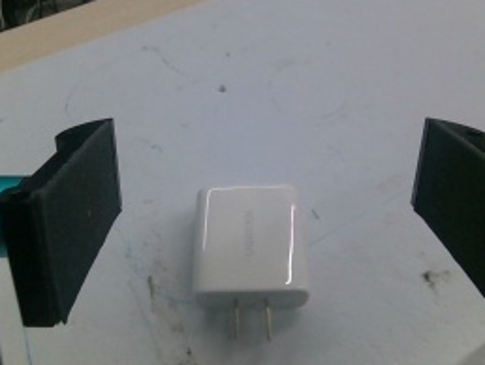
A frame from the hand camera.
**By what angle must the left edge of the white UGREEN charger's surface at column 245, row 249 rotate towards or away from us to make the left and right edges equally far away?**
turn it 2° towards us

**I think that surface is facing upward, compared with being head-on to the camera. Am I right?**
yes

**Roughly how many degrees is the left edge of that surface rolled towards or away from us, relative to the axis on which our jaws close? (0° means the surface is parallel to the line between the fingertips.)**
3° away from us

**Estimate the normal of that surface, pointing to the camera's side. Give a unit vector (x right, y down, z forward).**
x=-0.03, y=-0.56, z=-0.83

